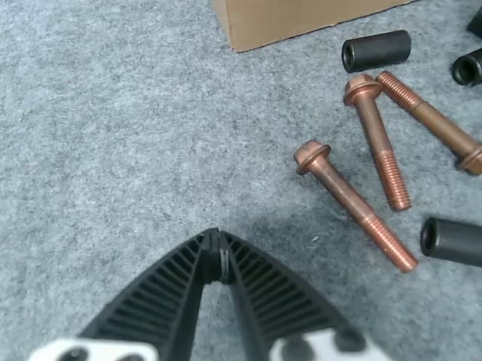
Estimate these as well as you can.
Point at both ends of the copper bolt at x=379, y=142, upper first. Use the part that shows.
x=356, y=75 and x=401, y=210
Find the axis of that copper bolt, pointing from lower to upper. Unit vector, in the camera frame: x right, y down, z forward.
(-0.15, -0.92, 0.36)
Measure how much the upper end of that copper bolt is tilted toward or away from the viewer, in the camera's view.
22° away
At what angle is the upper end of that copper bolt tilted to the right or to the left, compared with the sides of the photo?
19° left
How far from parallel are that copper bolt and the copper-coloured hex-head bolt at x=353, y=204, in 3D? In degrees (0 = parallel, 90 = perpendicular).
27°
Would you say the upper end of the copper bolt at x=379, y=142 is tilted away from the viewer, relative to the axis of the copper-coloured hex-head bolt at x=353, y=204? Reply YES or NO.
YES
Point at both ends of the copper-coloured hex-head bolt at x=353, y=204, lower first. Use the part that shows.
x=411, y=270 and x=302, y=145
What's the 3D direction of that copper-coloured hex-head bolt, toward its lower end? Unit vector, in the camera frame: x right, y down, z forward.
(0.58, 0.76, -0.30)
